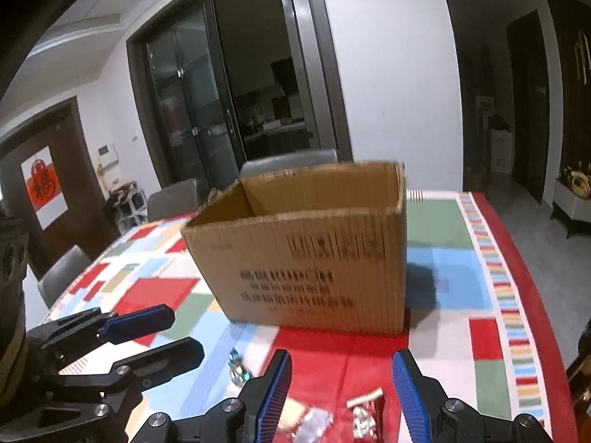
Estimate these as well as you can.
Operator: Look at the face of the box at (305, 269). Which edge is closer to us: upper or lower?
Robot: Upper.
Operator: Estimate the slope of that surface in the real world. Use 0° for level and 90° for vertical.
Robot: 88°.
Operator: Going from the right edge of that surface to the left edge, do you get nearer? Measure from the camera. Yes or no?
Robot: No.
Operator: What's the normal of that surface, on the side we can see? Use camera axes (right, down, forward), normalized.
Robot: [-0.35, 0.49, -0.80]
